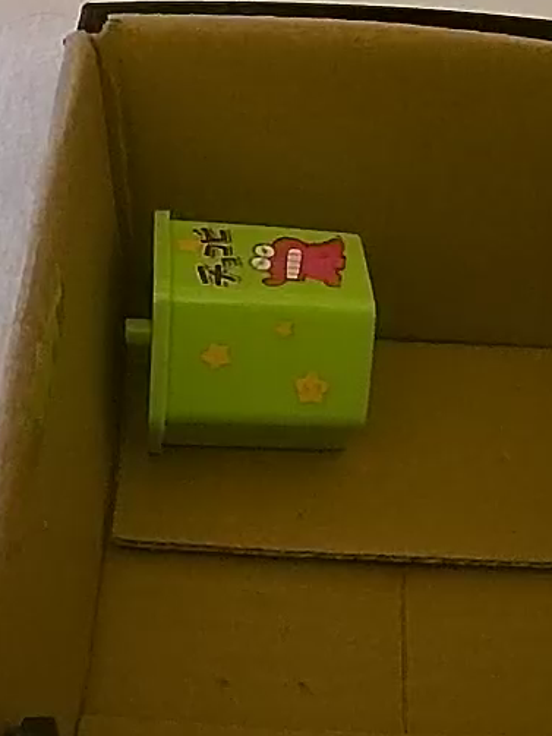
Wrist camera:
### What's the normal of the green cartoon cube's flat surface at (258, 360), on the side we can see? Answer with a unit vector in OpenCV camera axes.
[0.14, 0.32, -0.94]

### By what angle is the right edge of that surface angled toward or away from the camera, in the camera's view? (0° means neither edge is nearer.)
8 degrees away

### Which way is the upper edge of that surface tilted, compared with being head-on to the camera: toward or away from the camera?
toward

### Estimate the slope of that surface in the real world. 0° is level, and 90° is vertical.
57 degrees

